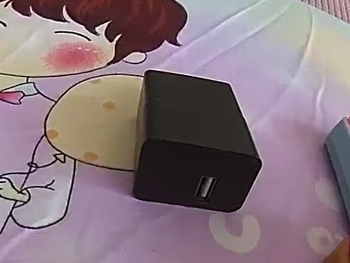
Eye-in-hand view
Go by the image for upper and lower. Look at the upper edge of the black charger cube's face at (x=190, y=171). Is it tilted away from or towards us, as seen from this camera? towards
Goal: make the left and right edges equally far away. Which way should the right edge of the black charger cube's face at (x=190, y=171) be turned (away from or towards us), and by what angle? turn it towards us by 8 degrees
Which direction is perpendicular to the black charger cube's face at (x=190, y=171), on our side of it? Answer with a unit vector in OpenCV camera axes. x=0.09, y=0.54, z=-0.84
